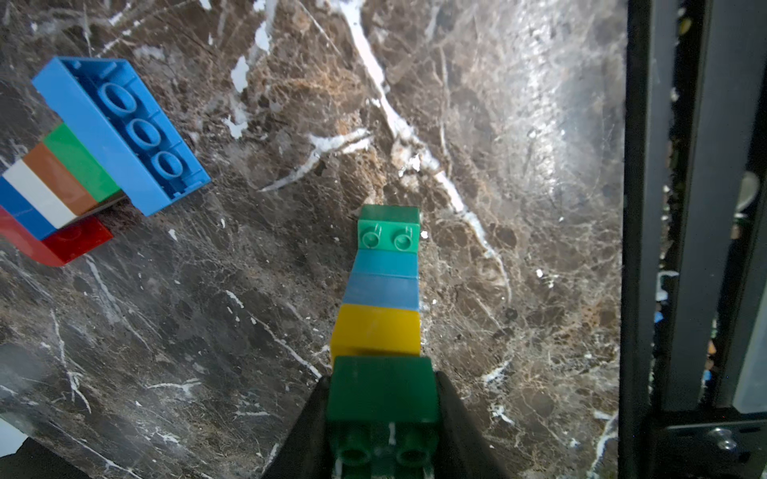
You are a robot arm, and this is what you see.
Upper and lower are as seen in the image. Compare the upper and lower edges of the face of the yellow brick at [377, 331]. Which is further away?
Upper
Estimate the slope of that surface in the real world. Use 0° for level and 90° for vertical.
84°
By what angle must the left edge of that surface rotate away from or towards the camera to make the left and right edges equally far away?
Turn it towards the camera by 4°
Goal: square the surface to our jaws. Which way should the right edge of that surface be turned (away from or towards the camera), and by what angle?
Turn it away from the camera by 3°
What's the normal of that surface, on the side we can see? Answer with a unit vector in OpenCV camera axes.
[-0.05, -0.81, -0.59]
